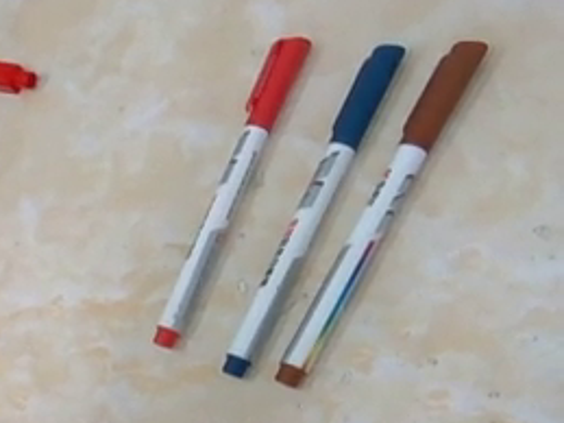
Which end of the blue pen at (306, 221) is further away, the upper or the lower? the upper end
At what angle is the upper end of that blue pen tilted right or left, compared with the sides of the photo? right by 26 deg
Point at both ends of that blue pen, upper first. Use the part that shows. (391, 44) and (232, 376)
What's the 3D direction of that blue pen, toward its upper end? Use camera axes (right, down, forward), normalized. x=0.36, y=-0.89, z=0.28
